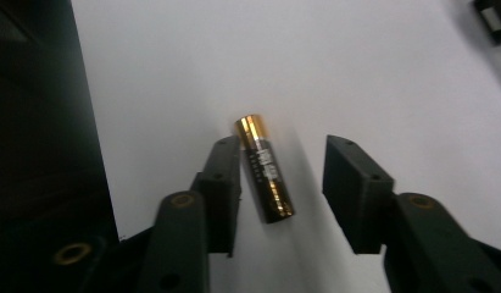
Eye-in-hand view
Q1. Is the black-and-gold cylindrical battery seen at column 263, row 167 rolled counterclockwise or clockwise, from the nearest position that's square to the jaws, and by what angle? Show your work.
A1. Ends: upper column 246, row 116; lower column 280, row 219
Axis, lower to upper (right, down, forward): [-0.30, -0.94, 0.17]
Fingers: [0.02, -0.31, 0.95]
Result: CCW by 20°.

